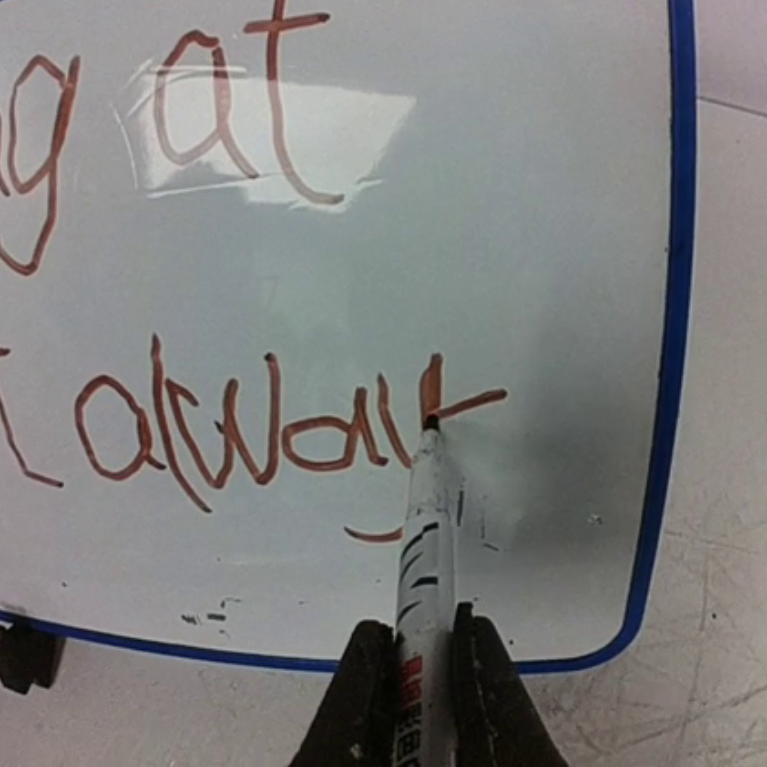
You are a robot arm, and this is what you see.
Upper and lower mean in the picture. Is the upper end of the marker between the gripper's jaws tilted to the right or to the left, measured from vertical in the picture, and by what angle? To the right by 1°.
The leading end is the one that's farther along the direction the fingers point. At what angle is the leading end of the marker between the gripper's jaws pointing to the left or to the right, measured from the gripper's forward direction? To the right by 2°.
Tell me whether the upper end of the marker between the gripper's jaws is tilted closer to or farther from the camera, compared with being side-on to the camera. Farther from the camera.
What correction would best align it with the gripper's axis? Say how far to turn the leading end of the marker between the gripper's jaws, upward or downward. Turn it upward by 6°.
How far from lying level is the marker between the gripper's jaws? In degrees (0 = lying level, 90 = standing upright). 30°.
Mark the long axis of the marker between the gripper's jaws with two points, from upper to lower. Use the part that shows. <430, 416> and <422, 766>
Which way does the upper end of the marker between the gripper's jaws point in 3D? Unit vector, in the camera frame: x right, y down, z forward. (0.08, -0.43, 0.90)
